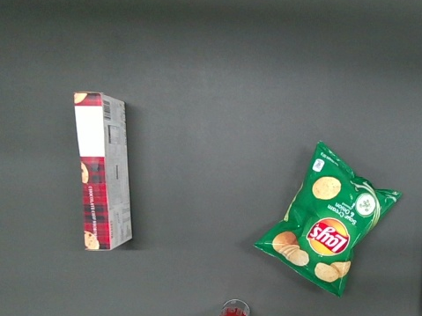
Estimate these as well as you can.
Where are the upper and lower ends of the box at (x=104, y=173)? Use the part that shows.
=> (x=98, y=92) and (x=110, y=249)
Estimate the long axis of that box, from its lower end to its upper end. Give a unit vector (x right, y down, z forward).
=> (0.00, -1.00, -0.02)
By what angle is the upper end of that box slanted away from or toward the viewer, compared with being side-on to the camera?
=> toward the viewer by 4°
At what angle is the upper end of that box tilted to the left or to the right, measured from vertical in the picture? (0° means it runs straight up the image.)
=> to the left by 4°
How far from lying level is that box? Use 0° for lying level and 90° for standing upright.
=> 1°
